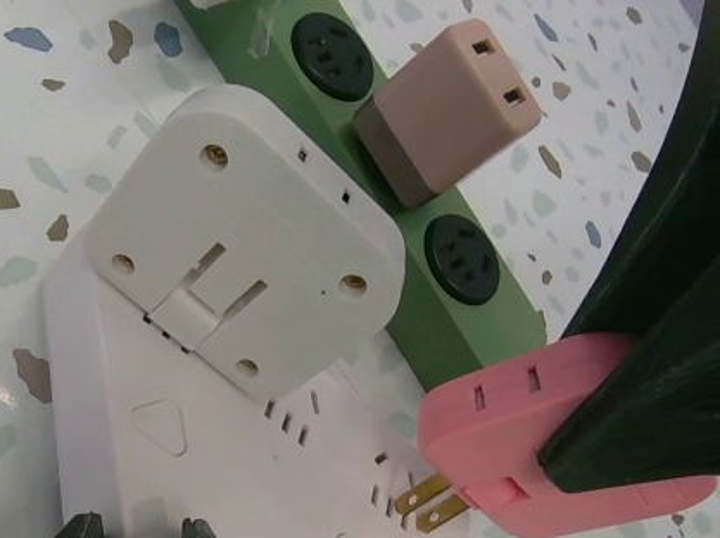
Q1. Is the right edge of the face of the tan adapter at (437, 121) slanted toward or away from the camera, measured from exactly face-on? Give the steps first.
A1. Normal (right, down, forward): [-0.49, 0.33, -0.81]
Result: Toward the camera

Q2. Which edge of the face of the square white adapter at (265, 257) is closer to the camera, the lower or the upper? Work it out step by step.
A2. Normal (right, down, forward): [-0.11, 0.54, -0.83]
Result: The upper edge

